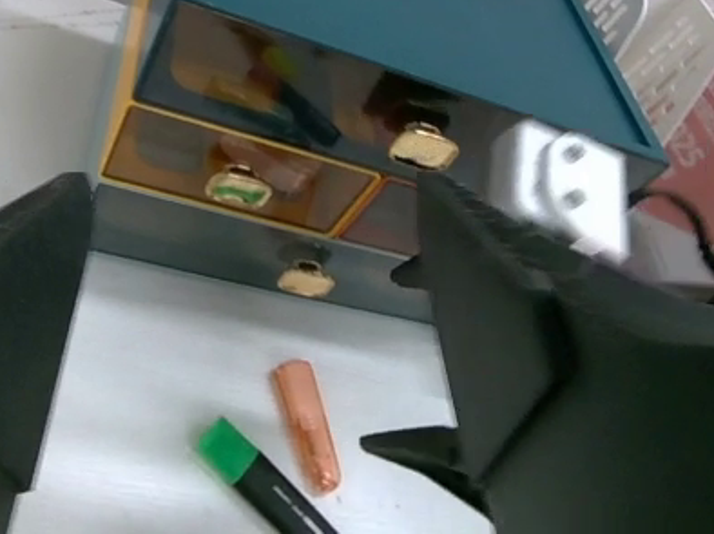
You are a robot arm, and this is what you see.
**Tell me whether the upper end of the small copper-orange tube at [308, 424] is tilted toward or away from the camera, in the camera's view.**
away from the camera

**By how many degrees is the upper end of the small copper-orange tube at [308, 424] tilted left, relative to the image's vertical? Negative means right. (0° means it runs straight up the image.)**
17

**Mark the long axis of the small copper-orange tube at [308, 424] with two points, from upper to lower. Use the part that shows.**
[288, 361] and [328, 492]

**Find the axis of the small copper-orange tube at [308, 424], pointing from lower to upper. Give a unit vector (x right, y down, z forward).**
x=-0.34, y=-0.89, z=0.32

